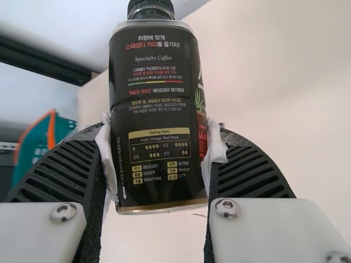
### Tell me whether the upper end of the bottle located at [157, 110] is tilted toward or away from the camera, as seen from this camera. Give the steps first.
Ends: upper [151, 0]; lower [162, 212]
Axis, lower to upper (right, down, forward): x=-0.06, y=-0.99, z=0.15
Result: away

